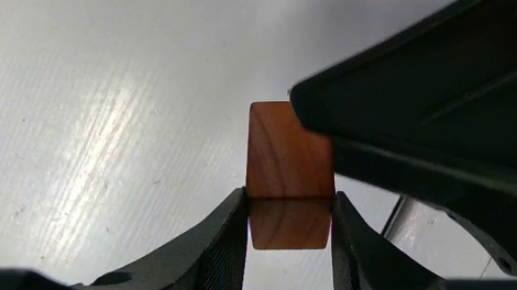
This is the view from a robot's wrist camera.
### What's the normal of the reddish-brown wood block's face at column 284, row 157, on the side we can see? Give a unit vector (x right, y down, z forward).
x=-0.05, y=-0.39, z=-0.92

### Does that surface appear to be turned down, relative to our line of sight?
No.

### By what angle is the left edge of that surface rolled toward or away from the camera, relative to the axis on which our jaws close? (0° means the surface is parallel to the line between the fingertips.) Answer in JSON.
{"direction": "toward", "degrees": 3}

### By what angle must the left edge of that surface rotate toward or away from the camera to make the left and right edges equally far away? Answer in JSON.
{"turn": "none", "degrees": 0}

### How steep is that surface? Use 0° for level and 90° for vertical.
34 degrees.

